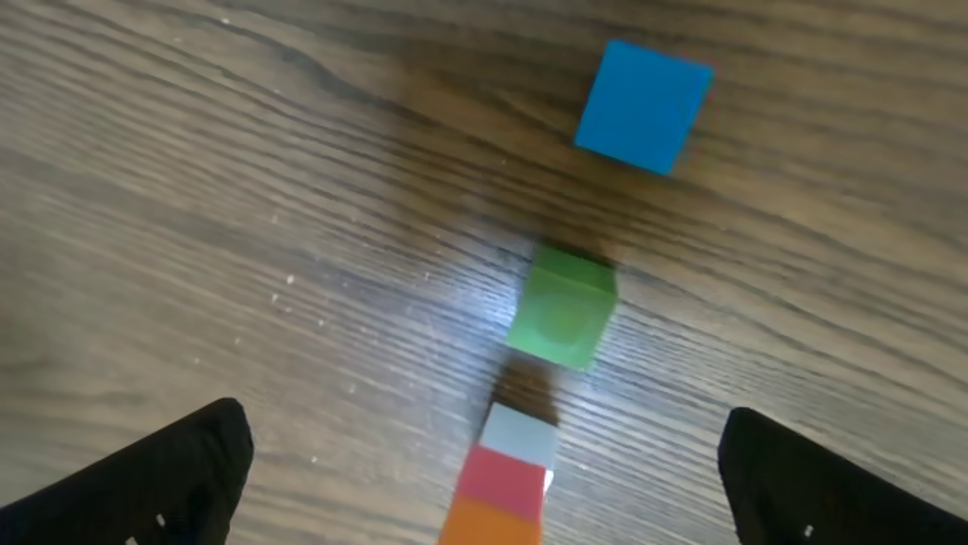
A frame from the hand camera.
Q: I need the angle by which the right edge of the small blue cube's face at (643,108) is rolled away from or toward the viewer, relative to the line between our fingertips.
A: toward the viewer by 8°
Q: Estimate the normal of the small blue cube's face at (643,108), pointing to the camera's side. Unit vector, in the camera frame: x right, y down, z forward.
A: x=-0.15, y=0.20, z=-0.97
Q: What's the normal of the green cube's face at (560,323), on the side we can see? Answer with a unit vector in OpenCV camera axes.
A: x=-0.18, y=0.28, z=-0.94
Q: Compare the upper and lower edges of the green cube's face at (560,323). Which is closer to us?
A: the upper edge
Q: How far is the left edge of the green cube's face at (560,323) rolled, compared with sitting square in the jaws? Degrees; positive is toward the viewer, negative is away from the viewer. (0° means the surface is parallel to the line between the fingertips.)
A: -10
